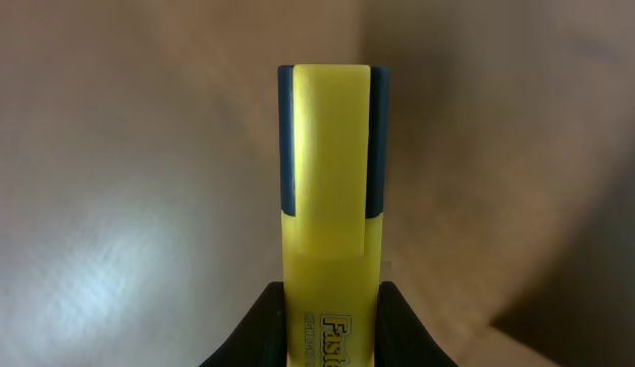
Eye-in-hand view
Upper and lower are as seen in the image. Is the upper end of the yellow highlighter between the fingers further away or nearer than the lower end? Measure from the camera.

nearer

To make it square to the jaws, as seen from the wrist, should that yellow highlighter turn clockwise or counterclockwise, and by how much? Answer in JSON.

{"turn": "clockwise", "degrees": 3}

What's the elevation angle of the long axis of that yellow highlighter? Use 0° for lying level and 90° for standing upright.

12 degrees

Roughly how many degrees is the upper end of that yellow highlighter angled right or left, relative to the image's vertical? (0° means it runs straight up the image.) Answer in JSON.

{"direction": "left", "degrees": 2}

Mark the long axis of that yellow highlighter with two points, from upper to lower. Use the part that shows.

(x=323, y=64) and (x=334, y=366)

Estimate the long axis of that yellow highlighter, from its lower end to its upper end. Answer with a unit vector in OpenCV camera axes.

x=-0.05, y=-0.97, z=-0.24

